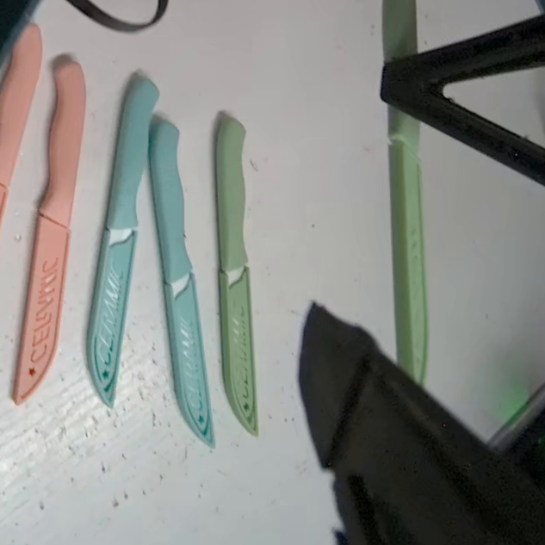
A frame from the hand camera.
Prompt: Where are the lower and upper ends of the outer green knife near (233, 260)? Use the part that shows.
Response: (242, 433) and (225, 114)

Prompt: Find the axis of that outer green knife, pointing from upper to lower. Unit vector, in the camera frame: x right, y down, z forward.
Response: [0.00, 1.00, 0.08]

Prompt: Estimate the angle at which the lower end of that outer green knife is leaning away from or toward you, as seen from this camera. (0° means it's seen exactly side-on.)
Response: 4 degrees away from me

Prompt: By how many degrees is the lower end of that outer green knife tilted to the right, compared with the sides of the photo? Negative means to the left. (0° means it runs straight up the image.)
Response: 3

